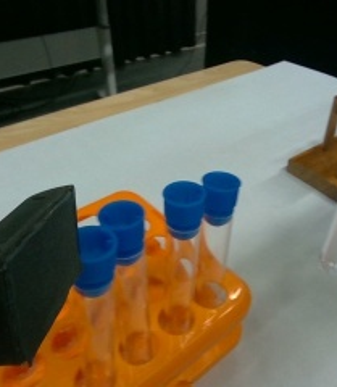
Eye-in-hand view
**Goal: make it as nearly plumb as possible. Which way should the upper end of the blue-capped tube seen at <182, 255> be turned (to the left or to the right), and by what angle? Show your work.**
Ends: upper <188, 181>; lower <176, 334>
Axis, lower to upper (right, down, forward): x=0.02, y=-0.78, z=-0.63
Up: x=-0.01, y=-0.78, z=-0.62
Result: Turn it 2° left.

